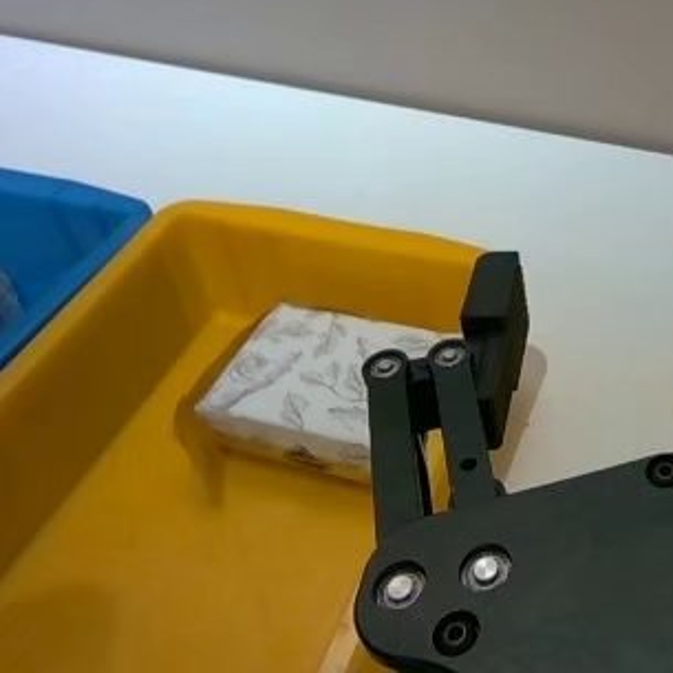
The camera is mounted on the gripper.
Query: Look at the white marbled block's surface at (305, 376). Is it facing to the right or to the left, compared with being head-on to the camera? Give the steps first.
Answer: Normal (right, down, forward): [-0.17, -0.65, -0.74]
Result: Left.
